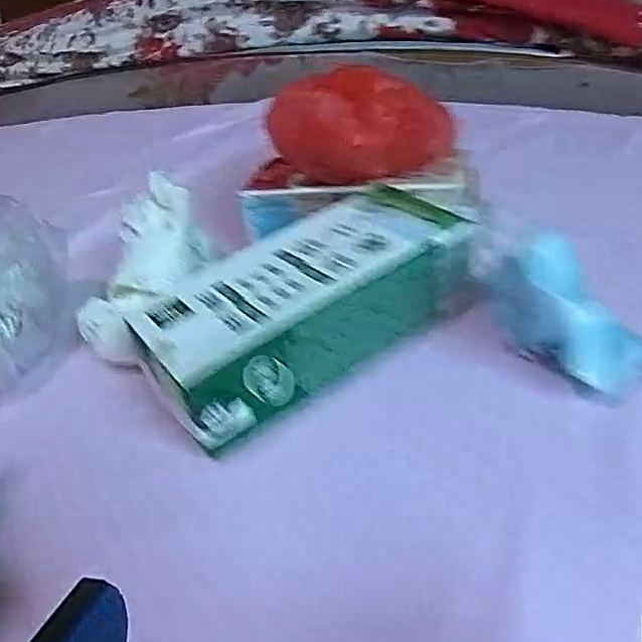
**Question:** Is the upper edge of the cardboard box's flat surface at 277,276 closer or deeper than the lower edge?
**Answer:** deeper

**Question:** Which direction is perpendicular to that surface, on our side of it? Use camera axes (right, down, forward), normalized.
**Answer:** x=-0.16, y=-0.78, z=-0.60

